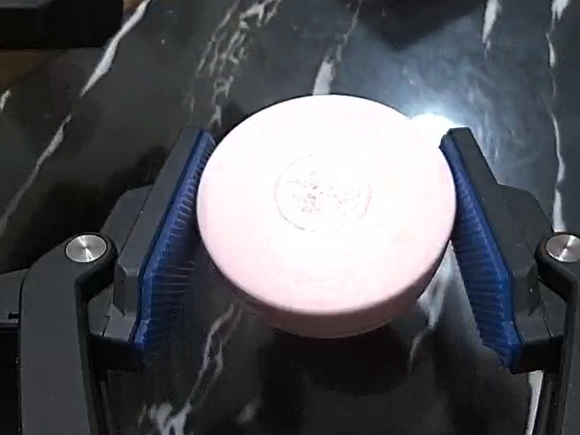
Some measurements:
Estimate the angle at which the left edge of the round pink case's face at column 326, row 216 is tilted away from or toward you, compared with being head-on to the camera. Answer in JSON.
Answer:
{"direction": "away", "degrees": 4}
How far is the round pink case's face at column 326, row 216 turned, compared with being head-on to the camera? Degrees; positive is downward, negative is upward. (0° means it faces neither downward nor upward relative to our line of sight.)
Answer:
-25
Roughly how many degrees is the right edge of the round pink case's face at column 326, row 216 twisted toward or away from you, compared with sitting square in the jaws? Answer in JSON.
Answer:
{"direction": "toward", "degrees": 3}
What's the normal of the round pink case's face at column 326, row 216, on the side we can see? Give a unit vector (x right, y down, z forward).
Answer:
x=-0.11, y=-0.43, z=-0.90
